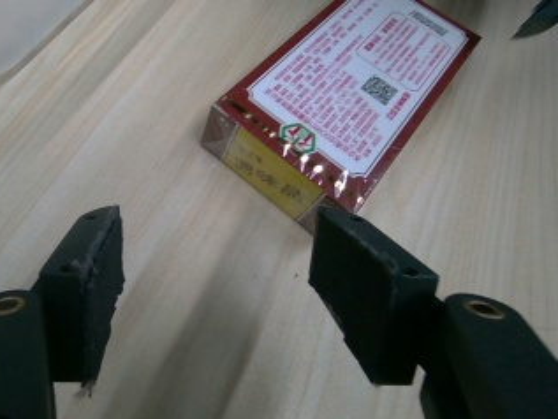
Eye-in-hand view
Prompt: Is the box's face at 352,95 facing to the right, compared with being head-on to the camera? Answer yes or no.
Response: yes

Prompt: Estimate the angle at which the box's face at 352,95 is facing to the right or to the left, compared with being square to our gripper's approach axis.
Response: 10 degrees right

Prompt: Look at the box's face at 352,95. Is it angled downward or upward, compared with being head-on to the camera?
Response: up

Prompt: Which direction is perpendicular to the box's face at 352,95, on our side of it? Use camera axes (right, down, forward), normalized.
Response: x=0.35, y=-0.38, z=-0.86

